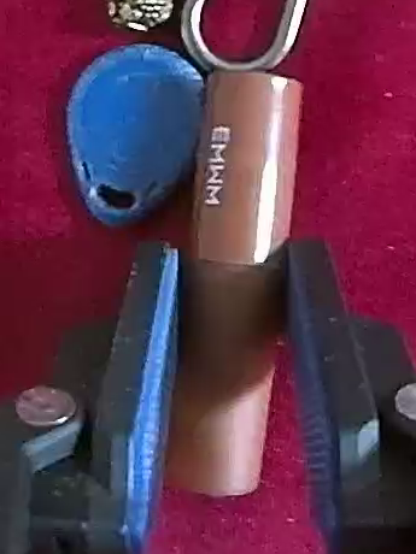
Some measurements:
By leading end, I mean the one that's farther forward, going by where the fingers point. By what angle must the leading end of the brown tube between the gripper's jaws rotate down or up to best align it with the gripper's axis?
turn it down by 65 degrees
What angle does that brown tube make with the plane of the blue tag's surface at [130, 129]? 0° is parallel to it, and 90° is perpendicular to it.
1 degree
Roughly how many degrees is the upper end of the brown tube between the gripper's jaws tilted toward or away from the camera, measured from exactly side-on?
toward by 7 degrees
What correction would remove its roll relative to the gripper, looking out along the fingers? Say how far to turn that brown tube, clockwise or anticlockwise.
turn it anticlockwise by 8 degrees
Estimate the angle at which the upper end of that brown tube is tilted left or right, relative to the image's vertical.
right by 7 degrees
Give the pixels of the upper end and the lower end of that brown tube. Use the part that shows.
[259, 72] and [206, 495]
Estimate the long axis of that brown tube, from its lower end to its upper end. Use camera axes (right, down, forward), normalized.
[0.12, -0.99, -0.10]
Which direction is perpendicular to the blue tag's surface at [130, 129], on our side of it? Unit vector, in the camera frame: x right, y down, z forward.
[-0.13, 0.10, -0.99]
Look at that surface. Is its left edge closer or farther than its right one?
farther
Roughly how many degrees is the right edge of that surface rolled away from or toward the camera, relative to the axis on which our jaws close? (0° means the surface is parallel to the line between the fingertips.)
toward by 6 degrees
